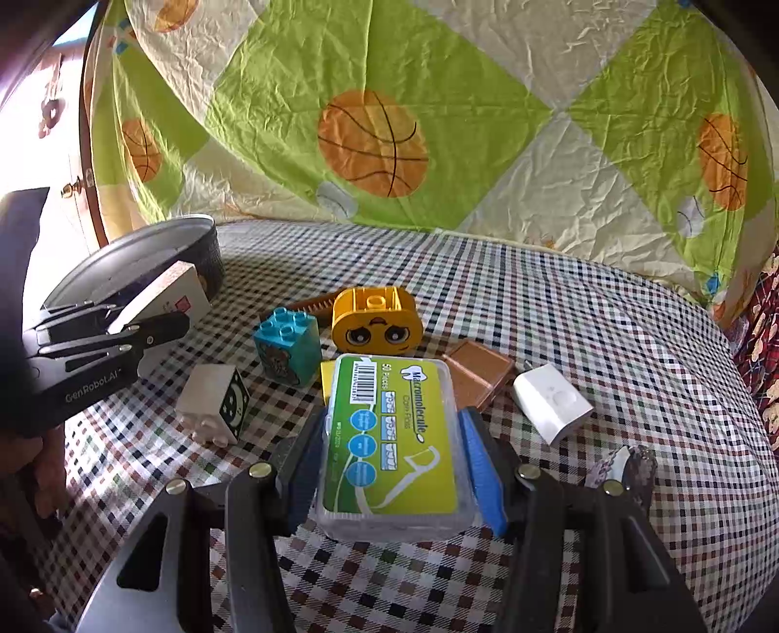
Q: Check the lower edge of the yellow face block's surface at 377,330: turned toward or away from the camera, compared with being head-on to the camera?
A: away from the camera
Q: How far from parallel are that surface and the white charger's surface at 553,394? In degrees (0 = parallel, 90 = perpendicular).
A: 89°
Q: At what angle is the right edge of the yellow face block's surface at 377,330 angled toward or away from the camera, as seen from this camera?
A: 6° away from the camera
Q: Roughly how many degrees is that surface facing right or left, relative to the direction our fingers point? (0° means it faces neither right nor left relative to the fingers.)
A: 8° right
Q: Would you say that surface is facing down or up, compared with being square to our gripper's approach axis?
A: down
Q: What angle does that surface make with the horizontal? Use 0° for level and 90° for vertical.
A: 87°
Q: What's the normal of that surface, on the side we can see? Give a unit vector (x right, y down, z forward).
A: x=0.12, y=0.54, z=-0.83
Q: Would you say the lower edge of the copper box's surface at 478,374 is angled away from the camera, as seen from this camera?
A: no
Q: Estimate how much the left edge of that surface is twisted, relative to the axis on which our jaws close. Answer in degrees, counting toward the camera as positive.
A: 0
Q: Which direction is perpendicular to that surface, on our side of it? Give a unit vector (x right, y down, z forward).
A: x=-0.01, y=-0.83, z=-0.56
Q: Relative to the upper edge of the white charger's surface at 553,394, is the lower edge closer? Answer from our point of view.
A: yes
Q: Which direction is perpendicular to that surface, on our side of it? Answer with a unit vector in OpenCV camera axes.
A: x=0.01, y=-0.83, z=-0.56
